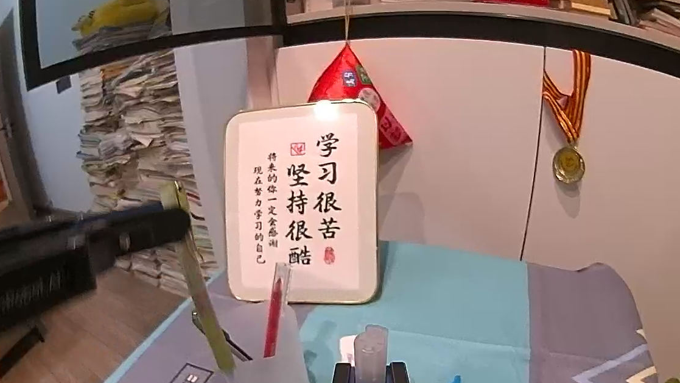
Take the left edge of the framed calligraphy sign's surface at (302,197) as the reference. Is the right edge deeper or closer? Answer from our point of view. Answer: Closer
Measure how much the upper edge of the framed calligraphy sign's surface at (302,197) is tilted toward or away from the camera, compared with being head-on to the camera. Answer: Away by 3°
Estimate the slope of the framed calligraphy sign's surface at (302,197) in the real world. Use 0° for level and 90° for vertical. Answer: 65°
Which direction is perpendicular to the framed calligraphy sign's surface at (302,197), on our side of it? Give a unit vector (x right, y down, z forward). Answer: (-0.16, -0.06, -0.99)
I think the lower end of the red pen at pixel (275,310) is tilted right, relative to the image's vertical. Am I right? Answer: No
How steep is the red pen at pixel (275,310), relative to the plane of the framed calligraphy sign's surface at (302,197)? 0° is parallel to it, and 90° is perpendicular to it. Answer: 7°
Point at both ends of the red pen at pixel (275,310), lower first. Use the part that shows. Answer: (268,358) and (283,263)
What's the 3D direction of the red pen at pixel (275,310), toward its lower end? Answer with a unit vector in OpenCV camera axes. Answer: (-0.20, 0.97, -0.16)
